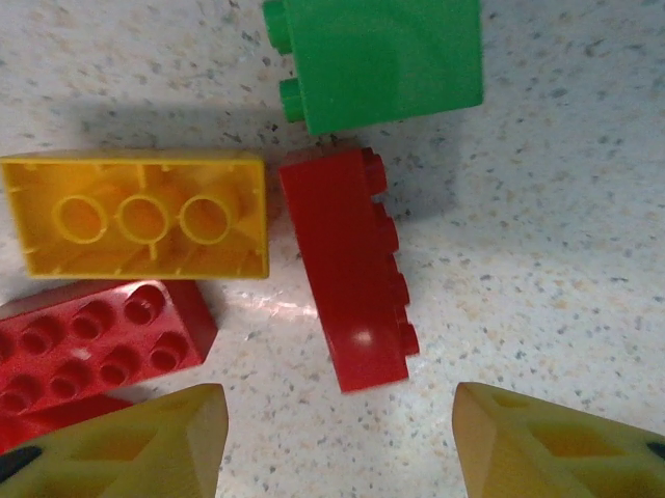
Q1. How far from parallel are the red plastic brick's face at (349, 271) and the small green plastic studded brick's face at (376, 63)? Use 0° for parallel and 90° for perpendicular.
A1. 4°

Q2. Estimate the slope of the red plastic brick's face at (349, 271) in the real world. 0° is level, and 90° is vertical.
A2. 1°

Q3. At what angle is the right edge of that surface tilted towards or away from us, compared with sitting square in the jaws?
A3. 1° away from us

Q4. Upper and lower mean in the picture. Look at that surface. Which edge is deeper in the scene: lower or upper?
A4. The lower edge

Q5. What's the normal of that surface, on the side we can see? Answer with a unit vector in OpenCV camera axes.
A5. x=0.01, y=0.33, z=-0.94

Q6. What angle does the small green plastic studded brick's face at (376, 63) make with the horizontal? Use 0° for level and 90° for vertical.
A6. 4°

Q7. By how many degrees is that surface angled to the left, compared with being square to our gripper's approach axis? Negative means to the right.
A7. -1

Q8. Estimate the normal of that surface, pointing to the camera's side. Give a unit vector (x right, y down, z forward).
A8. x=0.01, y=0.39, z=-0.92

